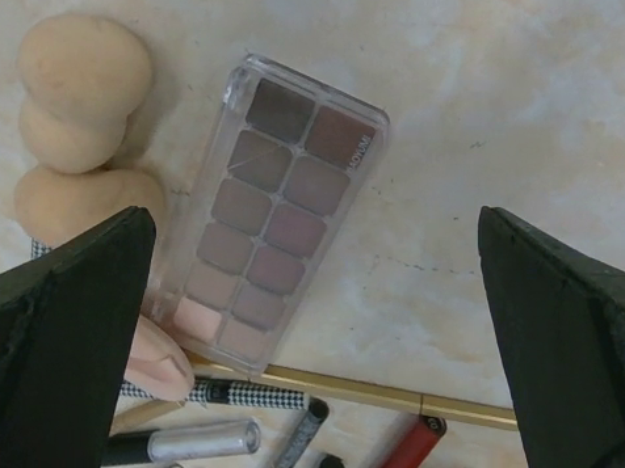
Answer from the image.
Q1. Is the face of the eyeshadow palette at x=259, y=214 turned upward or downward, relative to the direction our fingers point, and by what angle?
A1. 21 degrees up.

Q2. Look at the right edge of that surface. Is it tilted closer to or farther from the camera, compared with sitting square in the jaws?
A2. Closer.

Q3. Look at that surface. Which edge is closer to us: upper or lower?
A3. Upper.

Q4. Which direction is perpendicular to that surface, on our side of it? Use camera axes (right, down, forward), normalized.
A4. [-0.24, 0.58, -0.78]

